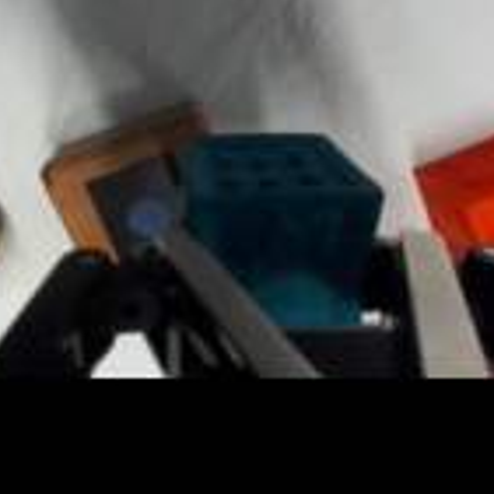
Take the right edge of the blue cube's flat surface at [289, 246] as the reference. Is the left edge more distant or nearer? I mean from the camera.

nearer

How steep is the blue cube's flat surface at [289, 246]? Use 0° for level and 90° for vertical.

3°

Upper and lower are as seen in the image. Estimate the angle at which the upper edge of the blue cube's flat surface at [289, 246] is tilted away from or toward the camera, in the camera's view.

toward by 27°

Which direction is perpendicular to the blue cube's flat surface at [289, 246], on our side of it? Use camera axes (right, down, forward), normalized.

(0.15, 0.45, -0.88)

